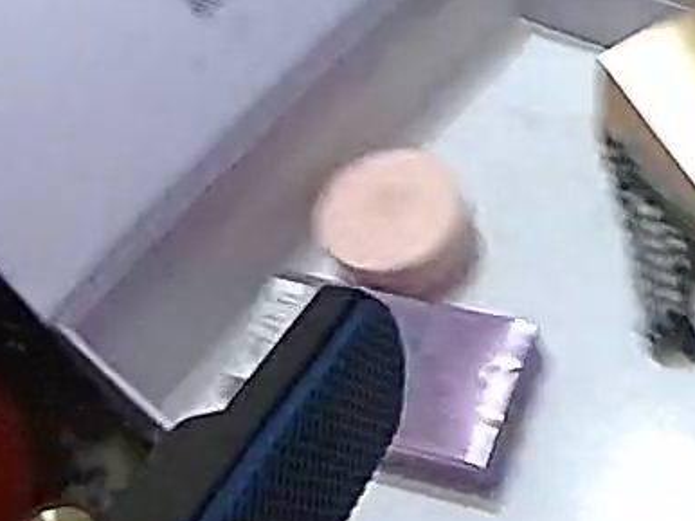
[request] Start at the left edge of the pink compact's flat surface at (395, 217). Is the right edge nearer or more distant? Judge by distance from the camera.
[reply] Nearer.
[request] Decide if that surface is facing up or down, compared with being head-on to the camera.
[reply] Up.
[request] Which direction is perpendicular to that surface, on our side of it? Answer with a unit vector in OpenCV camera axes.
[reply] x=-0.32, y=-0.58, z=-0.75
